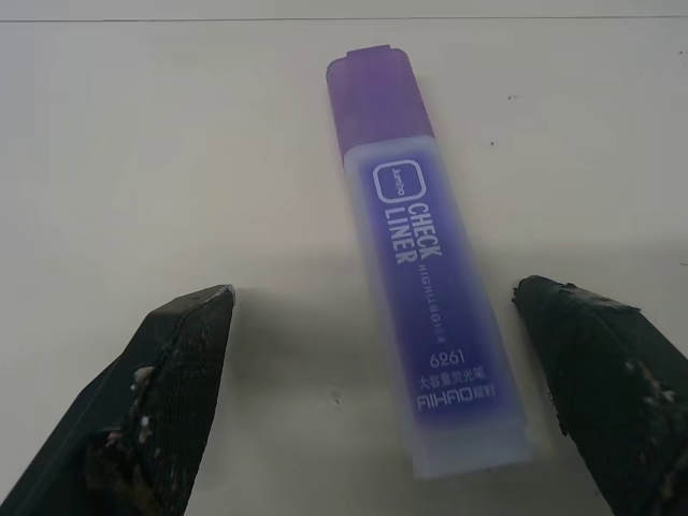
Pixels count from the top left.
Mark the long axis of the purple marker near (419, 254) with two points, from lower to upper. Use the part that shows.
(476, 469) and (363, 47)
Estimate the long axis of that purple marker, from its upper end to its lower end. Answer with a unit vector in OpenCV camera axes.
[0.17, 0.90, -0.40]
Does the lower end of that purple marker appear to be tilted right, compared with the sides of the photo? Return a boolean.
true
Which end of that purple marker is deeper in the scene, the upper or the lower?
upper
